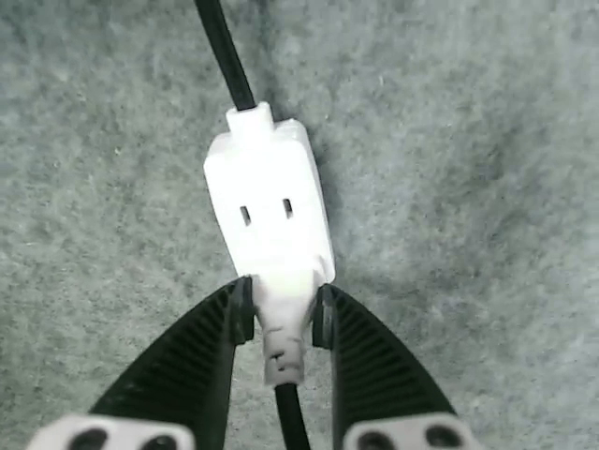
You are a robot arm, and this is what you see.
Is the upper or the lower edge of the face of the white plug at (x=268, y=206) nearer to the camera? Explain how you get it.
Normal (right, down, forward): (-0.01, 0.51, -0.86)
Result: upper
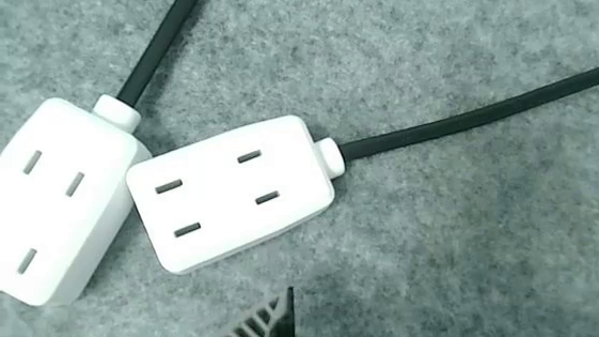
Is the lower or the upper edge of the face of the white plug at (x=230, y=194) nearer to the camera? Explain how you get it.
Normal (right, down, forward): (0.14, -0.23, -0.96)
Result: lower
